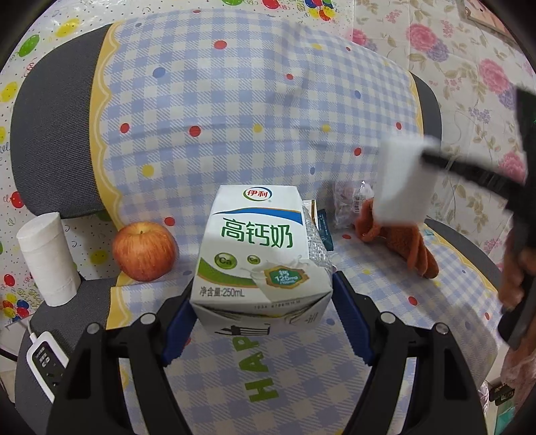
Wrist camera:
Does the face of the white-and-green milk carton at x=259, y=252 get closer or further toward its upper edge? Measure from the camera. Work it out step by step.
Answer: Normal (right, down, forward): x=0.07, y=-0.79, z=-0.60
Result: further
